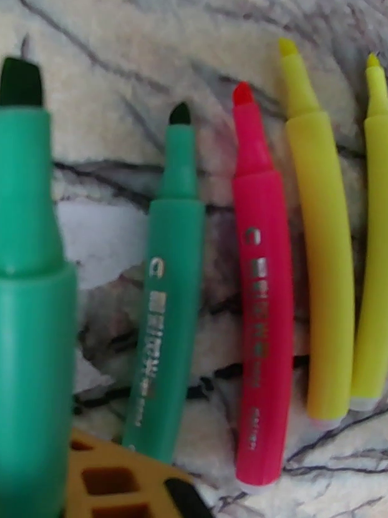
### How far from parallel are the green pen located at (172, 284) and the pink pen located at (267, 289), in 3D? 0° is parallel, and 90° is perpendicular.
10°

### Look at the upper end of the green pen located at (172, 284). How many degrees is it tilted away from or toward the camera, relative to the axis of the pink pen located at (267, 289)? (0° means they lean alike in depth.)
Away by 3°

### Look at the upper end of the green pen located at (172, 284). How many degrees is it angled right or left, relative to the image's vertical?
Right by 6°

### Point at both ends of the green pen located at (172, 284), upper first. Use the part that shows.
(180, 103) and (143, 460)

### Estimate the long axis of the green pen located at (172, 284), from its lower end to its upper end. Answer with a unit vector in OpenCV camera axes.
x=0.07, y=-1.00, z=0.01

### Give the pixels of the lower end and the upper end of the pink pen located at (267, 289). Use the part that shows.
(252, 492) and (239, 83)

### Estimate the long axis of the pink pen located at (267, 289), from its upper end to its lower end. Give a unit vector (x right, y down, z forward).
x=0.10, y=0.99, z=0.05

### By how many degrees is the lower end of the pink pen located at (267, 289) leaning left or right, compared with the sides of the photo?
Right by 2°

